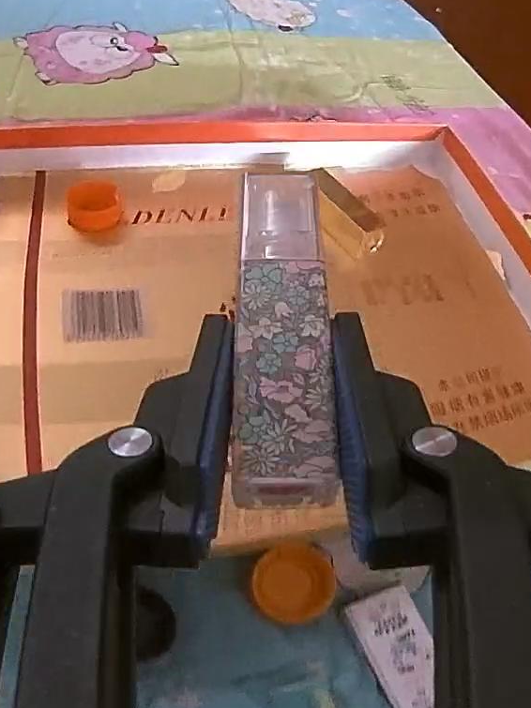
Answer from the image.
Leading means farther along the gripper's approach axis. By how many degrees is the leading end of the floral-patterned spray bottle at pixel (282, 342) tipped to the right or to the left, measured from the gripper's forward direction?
2° left
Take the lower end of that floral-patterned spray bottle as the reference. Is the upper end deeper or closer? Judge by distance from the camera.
deeper
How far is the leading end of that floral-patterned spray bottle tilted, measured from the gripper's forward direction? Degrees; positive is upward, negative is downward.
28
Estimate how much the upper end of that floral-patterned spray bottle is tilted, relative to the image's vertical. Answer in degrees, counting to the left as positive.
3
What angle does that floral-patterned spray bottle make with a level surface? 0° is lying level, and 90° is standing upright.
4°
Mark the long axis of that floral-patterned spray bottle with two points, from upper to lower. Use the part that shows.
(275, 173) and (290, 509)
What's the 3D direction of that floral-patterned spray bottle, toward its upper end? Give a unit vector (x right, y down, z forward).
x=-0.02, y=-0.87, z=0.50
